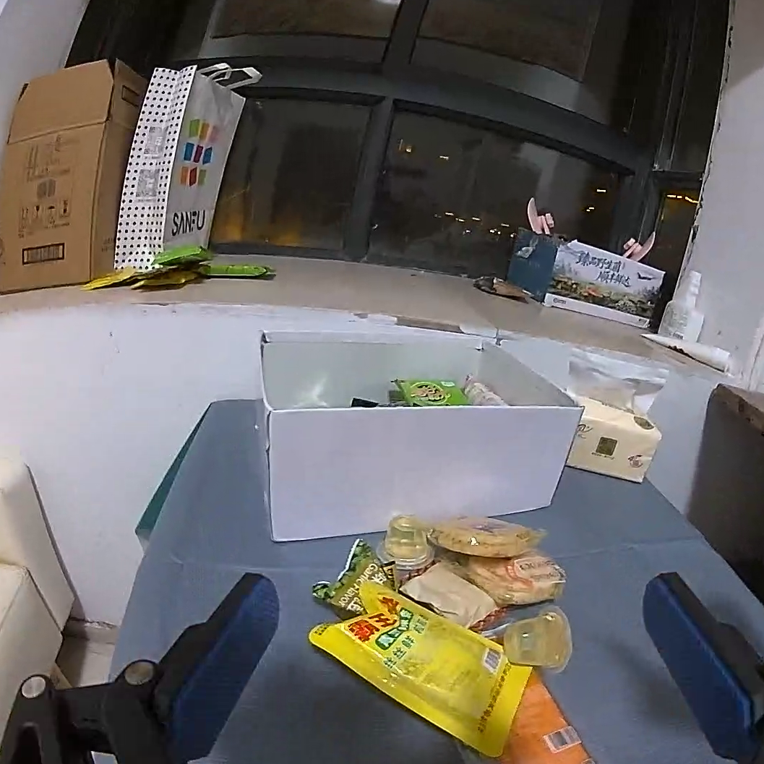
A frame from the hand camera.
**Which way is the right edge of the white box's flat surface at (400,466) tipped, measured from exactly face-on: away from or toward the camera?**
Away.

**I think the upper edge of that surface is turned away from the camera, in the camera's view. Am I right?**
No.

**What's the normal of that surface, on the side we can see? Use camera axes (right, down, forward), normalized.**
x=0.28, y=0.39, z=-0.88

